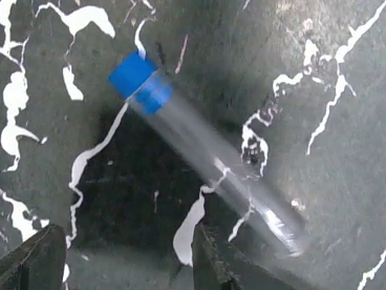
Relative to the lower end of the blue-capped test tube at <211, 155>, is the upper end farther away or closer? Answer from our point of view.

closer

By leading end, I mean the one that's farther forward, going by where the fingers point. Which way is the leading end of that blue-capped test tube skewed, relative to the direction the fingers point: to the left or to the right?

left

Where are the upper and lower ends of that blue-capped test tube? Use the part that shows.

<121, 62> and <303, 251>

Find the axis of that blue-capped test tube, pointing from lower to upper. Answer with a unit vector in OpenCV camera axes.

x=-0.68, y=-0.70, z=-0.19

